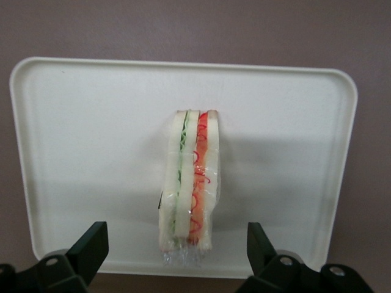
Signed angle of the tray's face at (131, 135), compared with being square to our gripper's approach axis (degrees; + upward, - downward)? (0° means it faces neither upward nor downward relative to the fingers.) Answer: -3
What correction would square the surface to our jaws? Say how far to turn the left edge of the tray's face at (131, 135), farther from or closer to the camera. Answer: Turn it 1 deg closer to the camera.
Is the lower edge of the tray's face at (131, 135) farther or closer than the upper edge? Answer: Farther.
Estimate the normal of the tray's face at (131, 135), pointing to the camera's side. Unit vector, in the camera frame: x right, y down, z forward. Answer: x=-0.02, y=0.21, z=-0.98
